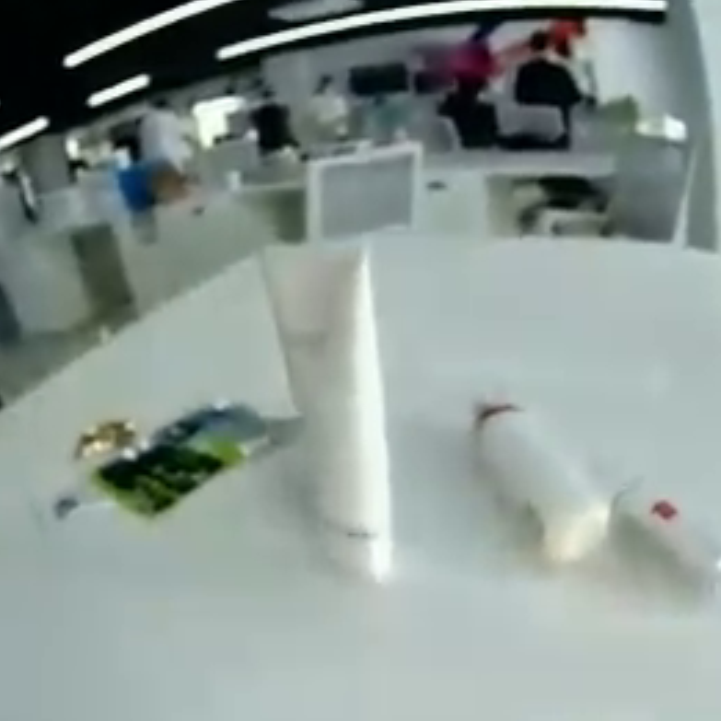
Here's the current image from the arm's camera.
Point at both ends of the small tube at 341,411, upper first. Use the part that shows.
312,241 and 361,584
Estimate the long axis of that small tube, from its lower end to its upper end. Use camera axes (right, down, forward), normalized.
x=-0.12, y=-0.93, z=-0.36
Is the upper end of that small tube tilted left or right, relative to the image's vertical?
Left.
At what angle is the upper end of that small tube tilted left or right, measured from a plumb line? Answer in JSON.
{"direction": "right", "degrees": 1}
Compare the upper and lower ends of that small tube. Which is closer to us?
The upper end.
